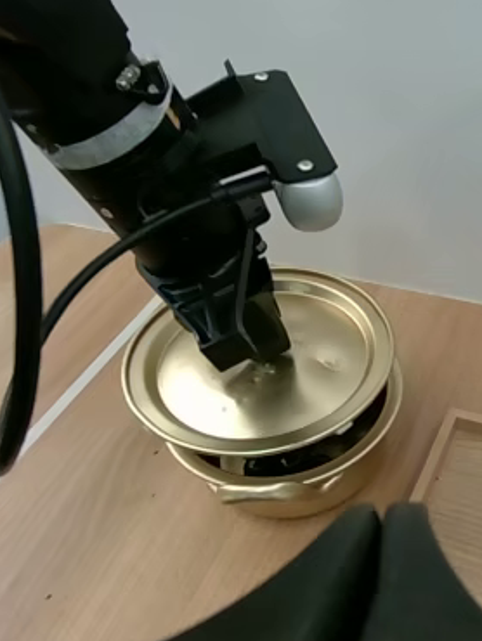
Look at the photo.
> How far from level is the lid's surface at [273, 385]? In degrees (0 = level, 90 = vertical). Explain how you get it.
Normal (right, down, forward): x=-0.18, y=-0.74, z=-0.65
Up: x=-0.23, y=-0.74, z=-0.64
Result: 3°
